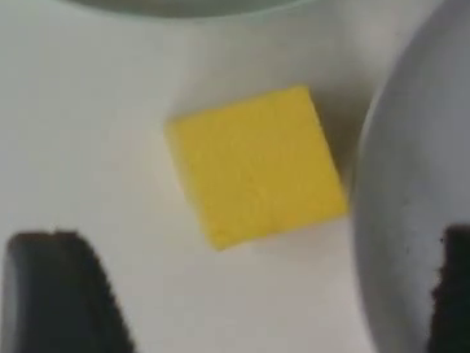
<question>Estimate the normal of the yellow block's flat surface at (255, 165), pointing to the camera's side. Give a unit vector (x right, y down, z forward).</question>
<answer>x=0.12, y=0.01, z=-0.99</answer>
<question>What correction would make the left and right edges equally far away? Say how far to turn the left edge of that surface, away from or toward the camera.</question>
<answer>turn it away from the camera by 8°</answer>
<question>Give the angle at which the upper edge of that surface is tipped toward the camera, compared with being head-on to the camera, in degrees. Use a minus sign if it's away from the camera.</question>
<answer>0</answer>
